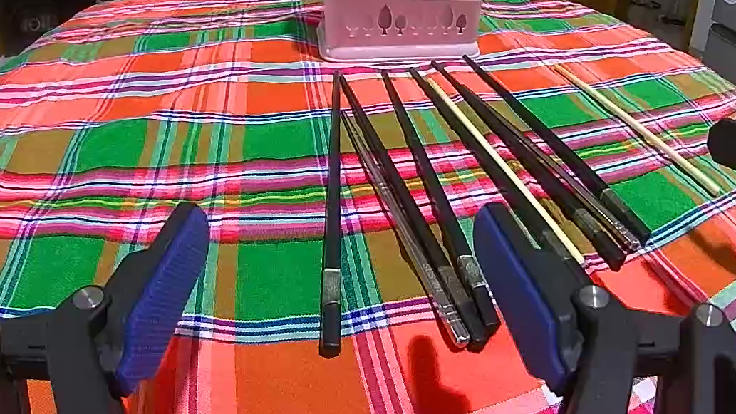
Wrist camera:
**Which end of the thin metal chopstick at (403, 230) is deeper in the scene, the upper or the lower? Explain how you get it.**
Ends: lower (464, 346); upper (342, 112)
Axis, upper to lower (right, down, forward): [0.27, 0.61, -0.74]
Result: the upper end

